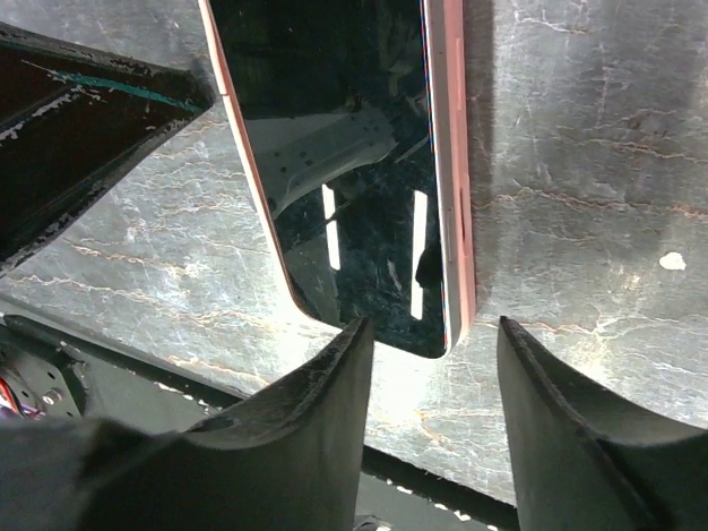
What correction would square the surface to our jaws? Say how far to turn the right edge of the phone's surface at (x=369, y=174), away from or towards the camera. Turn it 22 degrees away from the camera
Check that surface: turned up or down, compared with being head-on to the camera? Down
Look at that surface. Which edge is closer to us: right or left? Right
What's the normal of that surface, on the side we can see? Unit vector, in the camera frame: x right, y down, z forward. [-0.50, 0.48, -0.72]
